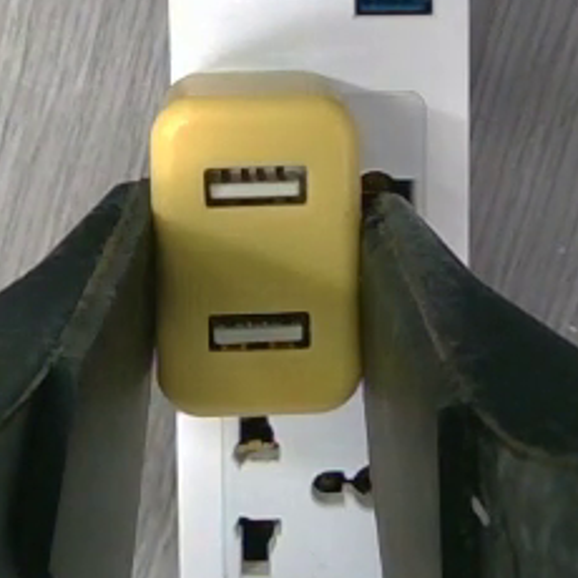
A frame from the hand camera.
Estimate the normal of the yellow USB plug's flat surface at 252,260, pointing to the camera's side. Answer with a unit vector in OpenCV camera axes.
x=0.03, y=0.22, z=-0.98
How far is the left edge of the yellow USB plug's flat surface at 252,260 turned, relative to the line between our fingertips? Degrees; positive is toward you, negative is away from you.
1
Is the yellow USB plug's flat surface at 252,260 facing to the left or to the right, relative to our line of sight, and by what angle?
0 degrees
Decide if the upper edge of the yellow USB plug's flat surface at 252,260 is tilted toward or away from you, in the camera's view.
toward
